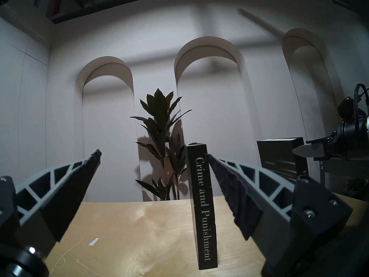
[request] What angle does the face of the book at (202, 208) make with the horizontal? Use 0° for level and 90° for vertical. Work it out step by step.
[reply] Normal (right, down, forward): x=0.07, y=-0.03, z=-1.00
Up: x=-0.13, y=-0.99, z=0.02
Result: 90 degrees.
